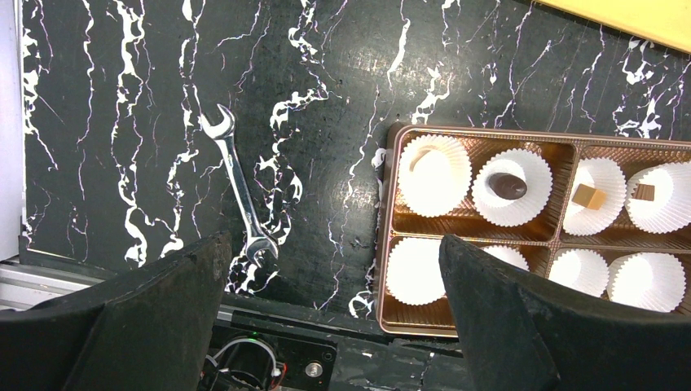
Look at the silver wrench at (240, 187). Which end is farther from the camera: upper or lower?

the lower end

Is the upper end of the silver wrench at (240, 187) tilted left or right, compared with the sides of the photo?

left

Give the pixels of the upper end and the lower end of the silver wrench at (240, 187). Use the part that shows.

(213, 105) and (266, 264)

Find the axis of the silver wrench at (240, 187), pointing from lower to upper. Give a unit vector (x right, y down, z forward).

(-0.23, -0.94, -0.26)

